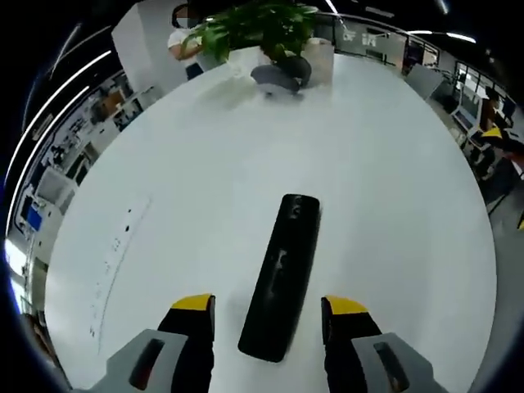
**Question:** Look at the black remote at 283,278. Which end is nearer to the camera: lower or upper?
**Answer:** the lower end

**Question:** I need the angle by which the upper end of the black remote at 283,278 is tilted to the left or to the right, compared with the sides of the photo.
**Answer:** 15 deg to the right

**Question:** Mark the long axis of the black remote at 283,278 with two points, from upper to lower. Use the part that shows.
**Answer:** 302,195 and 259,358

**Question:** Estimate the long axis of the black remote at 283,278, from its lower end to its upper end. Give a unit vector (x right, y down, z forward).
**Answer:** (0.29, -0.80, 0.52)

